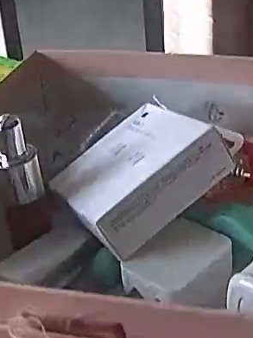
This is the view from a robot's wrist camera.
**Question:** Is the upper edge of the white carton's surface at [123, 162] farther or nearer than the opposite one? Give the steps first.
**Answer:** Normal (right, down, forward): [-0.51, -0.75, -0.42]
Result: farther

